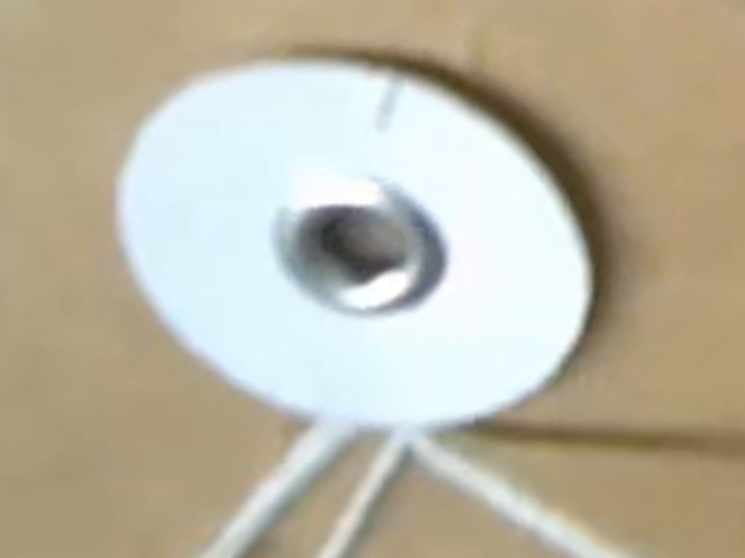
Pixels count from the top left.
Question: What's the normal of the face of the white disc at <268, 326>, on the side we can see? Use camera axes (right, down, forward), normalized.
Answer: (-0.32, 0.68, -0.66)

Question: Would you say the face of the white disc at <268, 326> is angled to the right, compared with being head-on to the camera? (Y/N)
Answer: N

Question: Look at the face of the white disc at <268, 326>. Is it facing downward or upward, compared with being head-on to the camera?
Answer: downward

